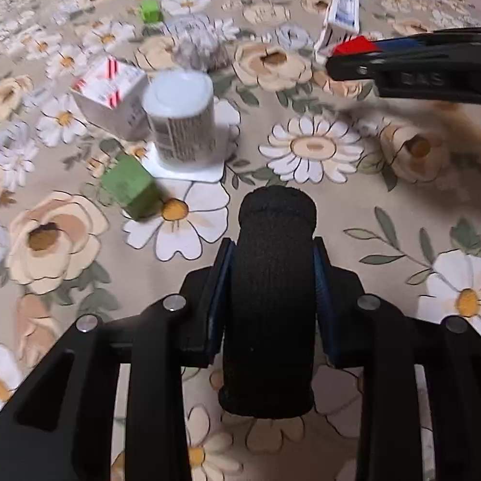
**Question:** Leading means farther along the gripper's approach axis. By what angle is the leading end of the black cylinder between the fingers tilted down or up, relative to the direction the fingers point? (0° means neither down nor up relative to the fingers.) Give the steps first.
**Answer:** Ends: upper (275, 186); lower (266, 418)
Axis, lower to upper (right, down, forward): (0.09, -0.93, 0.37)
Fingers: (0.10, -0.47, 0.88)
Result: 40° up

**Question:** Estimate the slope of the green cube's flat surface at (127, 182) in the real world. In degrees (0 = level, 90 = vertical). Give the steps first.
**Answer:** Normal (right, down, forward): (0.04, -0.20, -0.98)
Up: (-0.02, -0.37, -0.93)
Result: 11°

